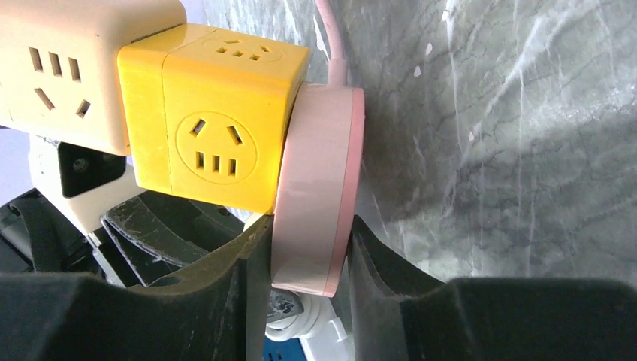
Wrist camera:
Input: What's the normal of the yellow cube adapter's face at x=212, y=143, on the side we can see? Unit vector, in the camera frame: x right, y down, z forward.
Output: (-0.11, 0.47, -0.87)
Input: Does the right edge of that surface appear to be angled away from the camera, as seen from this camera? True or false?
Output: False.
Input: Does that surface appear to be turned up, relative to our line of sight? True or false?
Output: False.
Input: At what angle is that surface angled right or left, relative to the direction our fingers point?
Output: 6 deg left.
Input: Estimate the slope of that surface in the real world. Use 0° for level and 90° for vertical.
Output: 58 deg.
